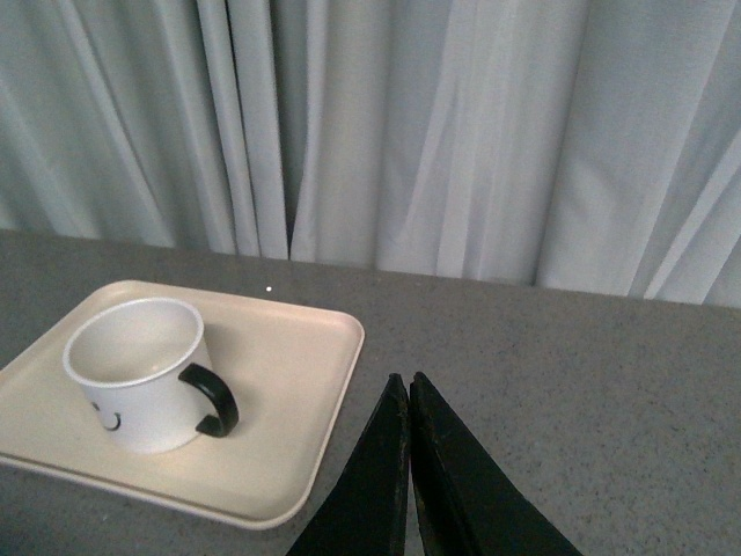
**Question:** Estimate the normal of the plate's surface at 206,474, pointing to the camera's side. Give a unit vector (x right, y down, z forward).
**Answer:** x=0.00, y=-0.84, z=-0.55

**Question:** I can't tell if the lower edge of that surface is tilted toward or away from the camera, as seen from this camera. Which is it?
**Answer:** Toward the camera.

